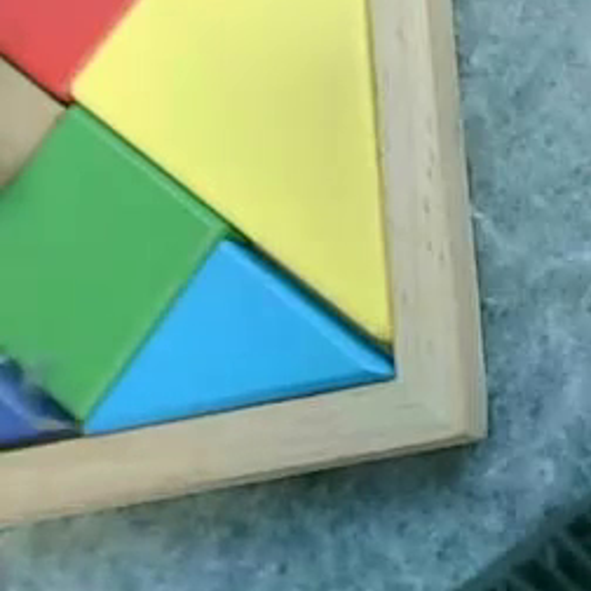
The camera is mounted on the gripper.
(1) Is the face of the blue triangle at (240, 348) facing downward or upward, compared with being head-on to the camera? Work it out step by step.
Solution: Normal (right, down, forward): (-0.54, -0.18, -0.83)
Result: upward
